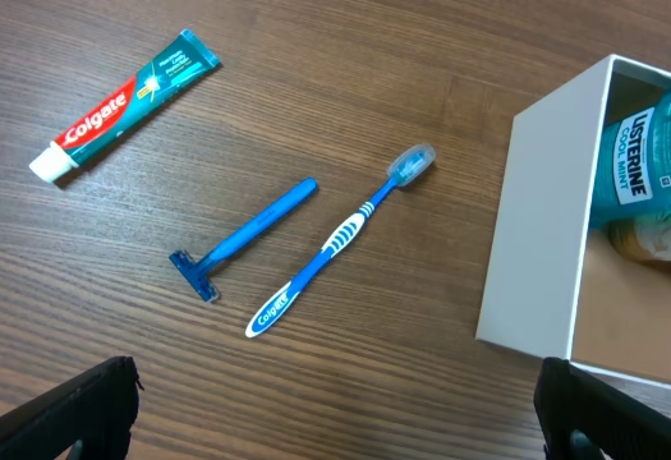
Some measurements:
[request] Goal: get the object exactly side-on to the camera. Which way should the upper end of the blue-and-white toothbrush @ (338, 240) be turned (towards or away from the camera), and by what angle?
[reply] Turn it towards the camera by 11°
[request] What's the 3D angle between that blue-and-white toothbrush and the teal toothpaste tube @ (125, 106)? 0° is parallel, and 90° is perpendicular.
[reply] 5°
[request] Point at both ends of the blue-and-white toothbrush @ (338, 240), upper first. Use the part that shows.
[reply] (428, 145) and (247, 337)
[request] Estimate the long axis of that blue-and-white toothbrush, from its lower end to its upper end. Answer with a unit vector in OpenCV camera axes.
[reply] (0.68, -0.71, 0.18)
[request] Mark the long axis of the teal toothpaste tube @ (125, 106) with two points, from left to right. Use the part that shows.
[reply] (39, 176) and (206, 42)
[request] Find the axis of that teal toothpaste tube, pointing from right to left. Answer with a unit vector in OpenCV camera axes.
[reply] (-0.66, 0.71, -0.26)
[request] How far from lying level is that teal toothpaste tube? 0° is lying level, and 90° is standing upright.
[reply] 4°
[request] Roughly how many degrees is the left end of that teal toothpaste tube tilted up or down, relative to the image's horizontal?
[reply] Down by 39°
